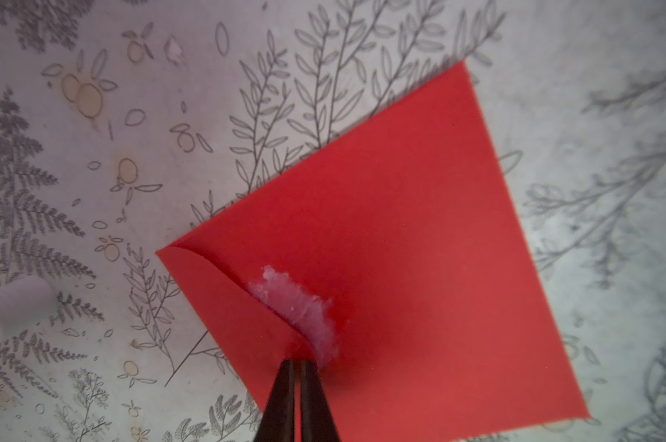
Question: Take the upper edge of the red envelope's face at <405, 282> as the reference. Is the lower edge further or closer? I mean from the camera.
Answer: Further

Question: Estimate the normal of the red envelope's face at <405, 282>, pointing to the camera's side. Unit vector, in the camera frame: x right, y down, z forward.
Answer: (-0.08, 0.25, -0.96)

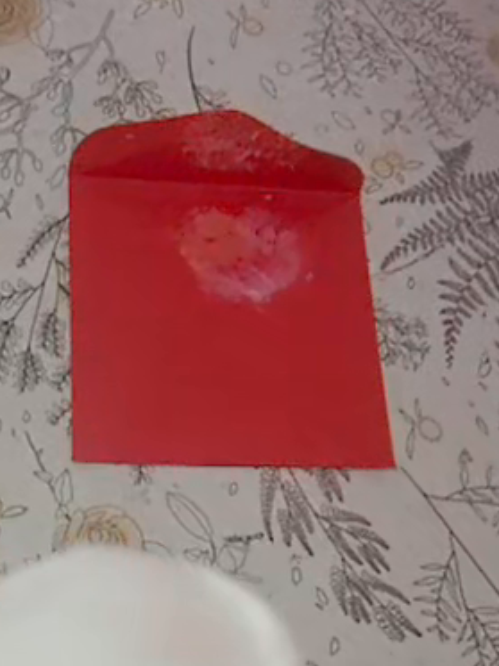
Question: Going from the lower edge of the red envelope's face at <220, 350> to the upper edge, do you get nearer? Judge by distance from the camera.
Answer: No

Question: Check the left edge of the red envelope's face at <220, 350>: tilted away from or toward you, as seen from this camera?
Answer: Toward

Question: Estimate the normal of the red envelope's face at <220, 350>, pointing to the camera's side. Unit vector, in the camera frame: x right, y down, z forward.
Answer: (0.20, -0.53, -0.82)

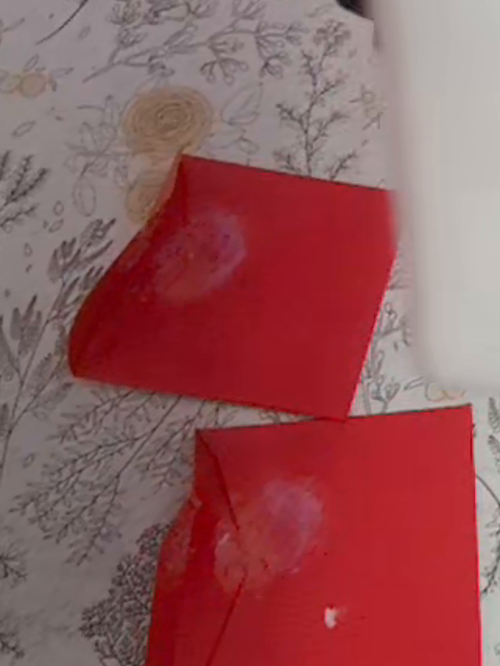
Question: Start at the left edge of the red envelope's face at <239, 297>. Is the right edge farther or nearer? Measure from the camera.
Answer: Nearer

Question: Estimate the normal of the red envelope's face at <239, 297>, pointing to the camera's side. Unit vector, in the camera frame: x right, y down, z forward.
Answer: (-0.26, -0.44, -0.86)

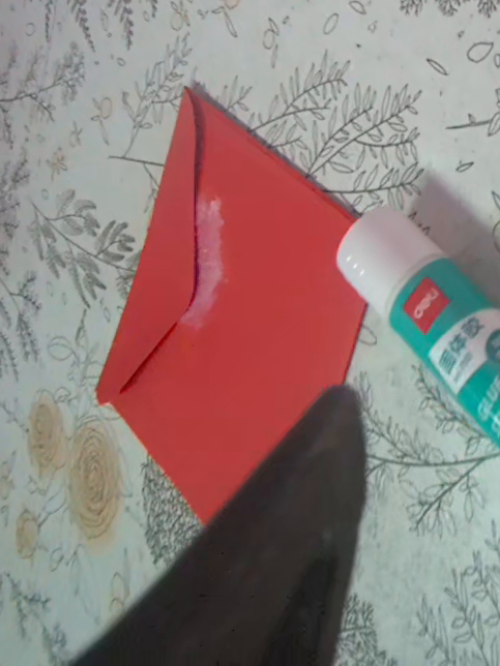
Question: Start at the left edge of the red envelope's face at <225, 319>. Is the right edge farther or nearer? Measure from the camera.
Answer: Nearer

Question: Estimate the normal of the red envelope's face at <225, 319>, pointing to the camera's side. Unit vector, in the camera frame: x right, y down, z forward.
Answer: (-0.81, 0.18, -0.56)

